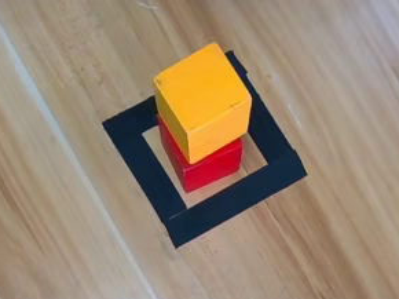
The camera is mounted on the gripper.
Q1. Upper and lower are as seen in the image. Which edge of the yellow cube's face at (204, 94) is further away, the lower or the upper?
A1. Upper

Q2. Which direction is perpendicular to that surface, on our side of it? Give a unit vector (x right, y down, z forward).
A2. x=-0.03, y=-0.41, z=-0.91

